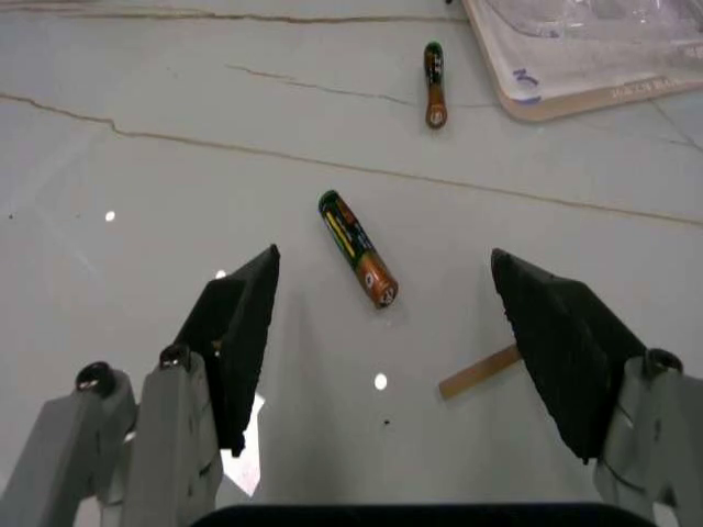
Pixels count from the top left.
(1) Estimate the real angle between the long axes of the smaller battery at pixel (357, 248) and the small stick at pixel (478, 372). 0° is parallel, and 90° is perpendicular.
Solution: 79 deg
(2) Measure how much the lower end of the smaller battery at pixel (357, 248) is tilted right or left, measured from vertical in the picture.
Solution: 31 deg right
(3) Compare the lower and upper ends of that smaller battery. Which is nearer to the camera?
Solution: lower
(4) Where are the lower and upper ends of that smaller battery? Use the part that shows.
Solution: (391, 302) and (324, 193)
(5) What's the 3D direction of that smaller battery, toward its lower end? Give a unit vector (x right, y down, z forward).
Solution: (0.52, 0.67, -0.53)
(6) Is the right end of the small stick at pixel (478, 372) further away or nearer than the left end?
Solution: further away
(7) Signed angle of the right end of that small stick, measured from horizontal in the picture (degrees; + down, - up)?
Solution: -29
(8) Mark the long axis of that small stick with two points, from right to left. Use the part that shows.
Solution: (518, 350) and (440, 393)
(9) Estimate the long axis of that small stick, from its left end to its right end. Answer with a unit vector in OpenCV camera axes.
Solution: (0.93, -0.33, 0.13)
